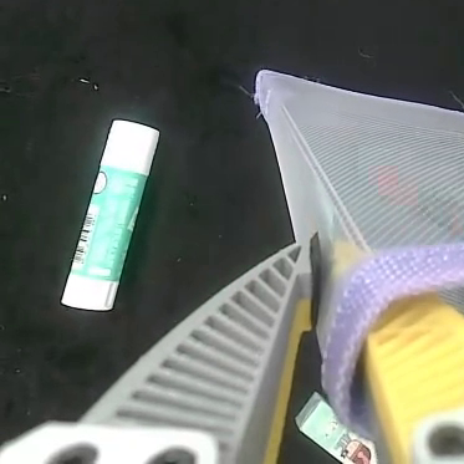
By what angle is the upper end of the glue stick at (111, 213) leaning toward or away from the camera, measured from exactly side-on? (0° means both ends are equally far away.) 4° toward the camera.
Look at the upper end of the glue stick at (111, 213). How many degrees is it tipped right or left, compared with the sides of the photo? 17° right.
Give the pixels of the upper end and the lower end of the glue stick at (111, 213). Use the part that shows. (139, 124) and (82, 309)
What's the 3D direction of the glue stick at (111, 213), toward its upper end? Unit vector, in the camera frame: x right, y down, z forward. [0.24, -0.97, -0.05]
